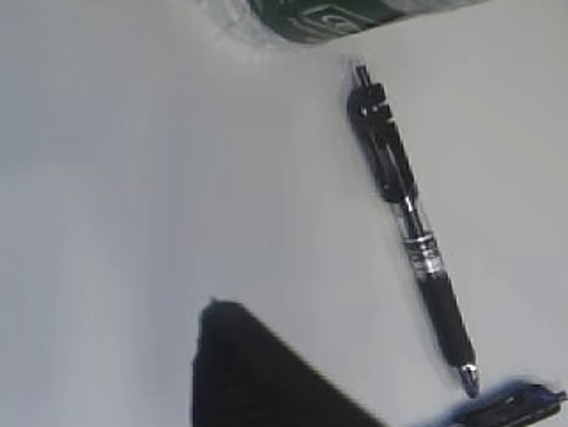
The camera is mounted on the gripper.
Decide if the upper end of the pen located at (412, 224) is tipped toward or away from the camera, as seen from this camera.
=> Toward
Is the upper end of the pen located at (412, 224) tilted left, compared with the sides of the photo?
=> Yes
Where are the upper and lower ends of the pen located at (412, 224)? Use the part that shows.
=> (354, 66) and (476, 397)
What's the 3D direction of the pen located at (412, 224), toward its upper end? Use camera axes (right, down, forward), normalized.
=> x=-0.32, y=-0.92, z=-0.24
